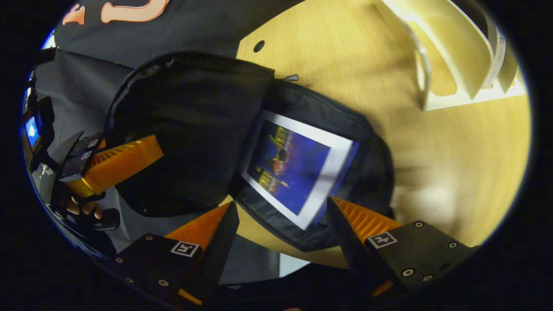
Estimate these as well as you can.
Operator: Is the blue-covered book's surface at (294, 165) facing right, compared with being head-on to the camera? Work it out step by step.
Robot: Normal (right, down, forward): (-0.69, 0.03, -0.73)
Result: No
